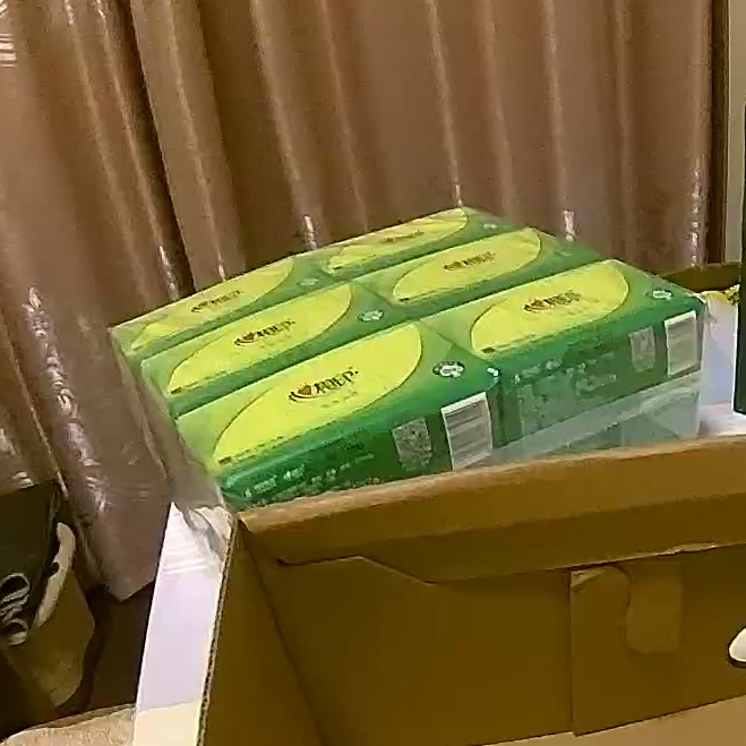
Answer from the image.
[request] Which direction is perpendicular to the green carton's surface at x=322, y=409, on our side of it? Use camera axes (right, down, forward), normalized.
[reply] [-0.15, -0.87, -0.47]
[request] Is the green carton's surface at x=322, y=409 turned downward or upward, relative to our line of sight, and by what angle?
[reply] Up by 60 degrees
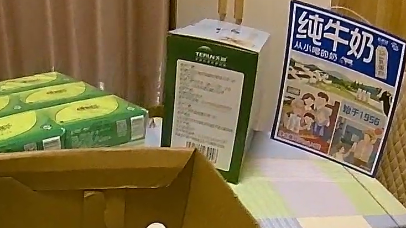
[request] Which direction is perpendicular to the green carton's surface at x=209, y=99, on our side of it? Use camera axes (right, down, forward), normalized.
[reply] [-0.22, 0.29, -0.93]
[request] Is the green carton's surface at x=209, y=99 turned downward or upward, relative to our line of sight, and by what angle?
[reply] Down by 15 degrees
